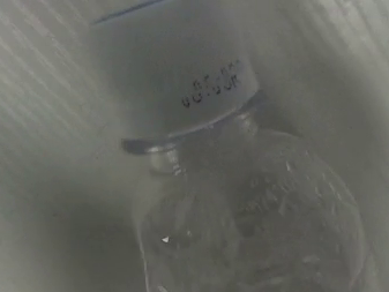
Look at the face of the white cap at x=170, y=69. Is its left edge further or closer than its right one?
further
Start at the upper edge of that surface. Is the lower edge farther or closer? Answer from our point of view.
farther
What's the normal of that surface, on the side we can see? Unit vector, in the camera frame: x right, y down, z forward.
(-0.10, 0.33, -0.94)
